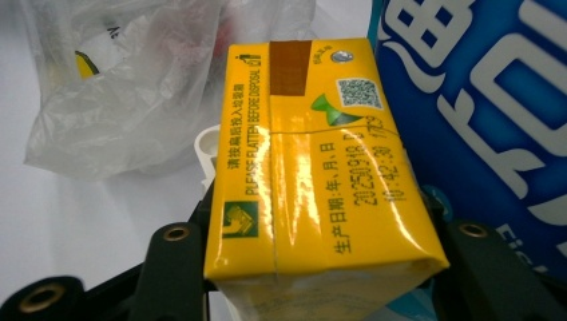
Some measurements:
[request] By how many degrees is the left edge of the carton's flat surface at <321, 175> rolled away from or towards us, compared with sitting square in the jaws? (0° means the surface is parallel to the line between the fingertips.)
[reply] 4° away.
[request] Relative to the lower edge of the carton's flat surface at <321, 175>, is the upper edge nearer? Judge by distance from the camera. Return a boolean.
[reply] False
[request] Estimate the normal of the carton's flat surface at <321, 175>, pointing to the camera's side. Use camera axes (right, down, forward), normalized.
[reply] (-0.06, -0.54, -0.84)
